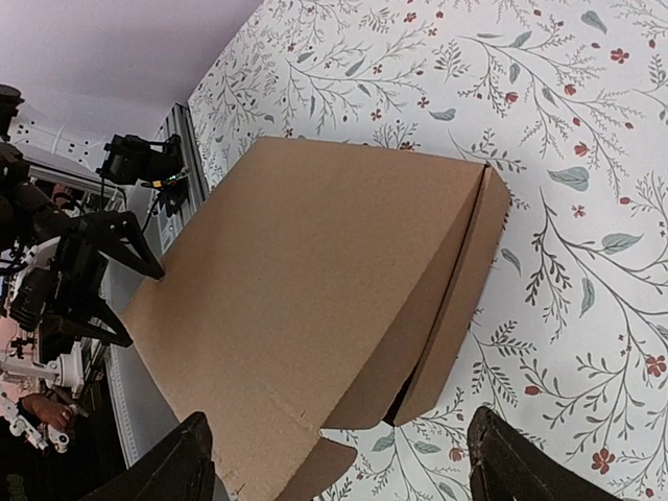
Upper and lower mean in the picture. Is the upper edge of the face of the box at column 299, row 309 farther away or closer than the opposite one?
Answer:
farther away
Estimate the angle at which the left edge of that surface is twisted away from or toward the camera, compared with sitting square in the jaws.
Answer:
away by 26°
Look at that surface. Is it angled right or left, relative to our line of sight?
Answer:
left
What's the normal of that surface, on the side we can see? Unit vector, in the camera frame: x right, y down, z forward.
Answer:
x=-0.45, y=-0.55, z=-0.70
